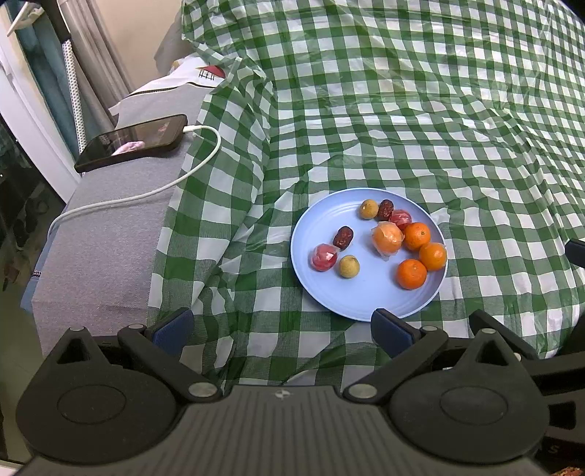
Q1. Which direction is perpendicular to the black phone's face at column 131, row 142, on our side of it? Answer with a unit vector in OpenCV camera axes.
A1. x=0.00, y=-0.58, z=-0.82

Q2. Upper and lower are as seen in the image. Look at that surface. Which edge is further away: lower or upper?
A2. upper

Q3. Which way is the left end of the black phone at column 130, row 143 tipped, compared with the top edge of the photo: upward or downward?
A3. down

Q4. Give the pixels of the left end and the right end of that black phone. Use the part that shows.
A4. column 73, row 162 and column 188, row 128

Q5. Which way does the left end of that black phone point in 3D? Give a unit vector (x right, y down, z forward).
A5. x=-0.99, y=0.14, z=-0.10

